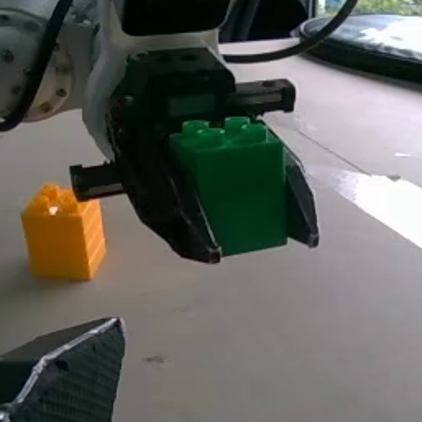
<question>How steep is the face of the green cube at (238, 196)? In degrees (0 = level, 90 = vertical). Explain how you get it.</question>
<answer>Normal (right, down, forward): [0.06, 0.32, -0.95]
Up: [-0.02, -0.90, -0.44]
Result: 83 degrees</answer>
